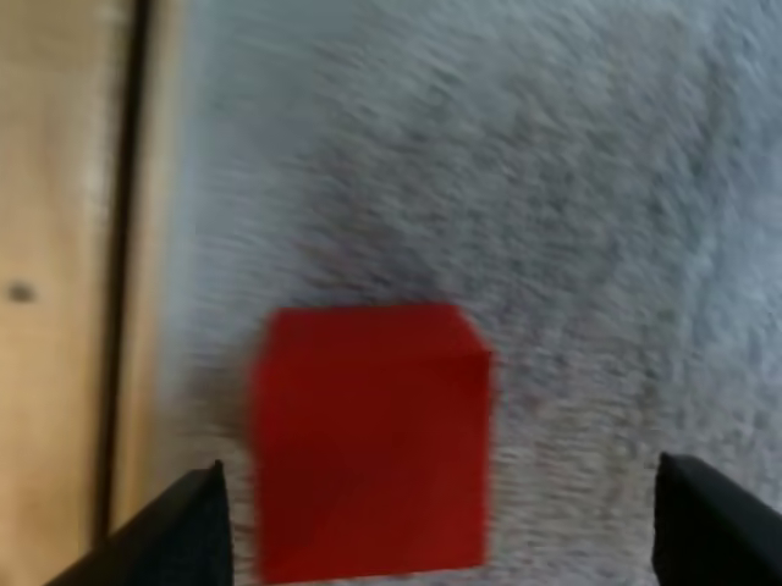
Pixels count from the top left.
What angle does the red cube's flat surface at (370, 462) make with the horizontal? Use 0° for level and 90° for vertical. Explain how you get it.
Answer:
Normal (right, down, forward): x=0.08, y=0.18, z=-0.98
Up: x=0.07, y=0.18, z=-0.98
Result: 1°
